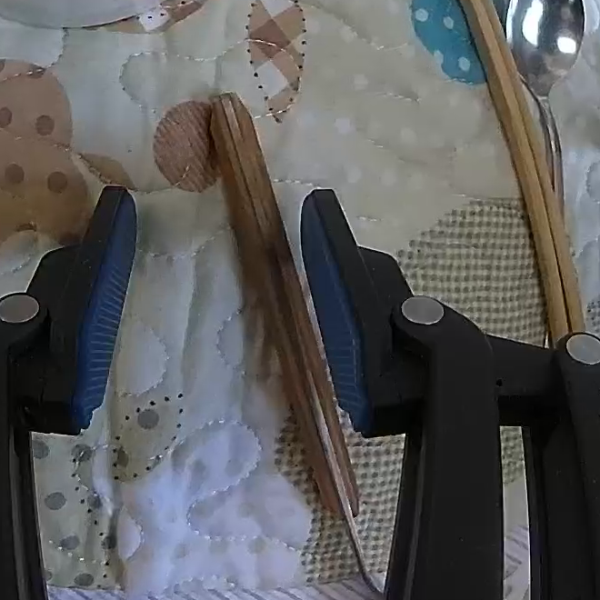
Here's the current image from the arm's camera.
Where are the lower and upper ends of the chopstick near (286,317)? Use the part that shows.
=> (352,533) and (219,96)
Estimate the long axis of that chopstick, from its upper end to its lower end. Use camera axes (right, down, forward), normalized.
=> [0.28, 0.93, 0.23]
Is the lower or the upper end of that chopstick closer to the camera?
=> the upper end
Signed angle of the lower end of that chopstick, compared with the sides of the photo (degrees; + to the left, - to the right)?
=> -17
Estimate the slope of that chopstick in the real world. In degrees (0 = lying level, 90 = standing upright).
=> 2 deg
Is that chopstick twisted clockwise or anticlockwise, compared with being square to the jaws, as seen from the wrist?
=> anticlockwise
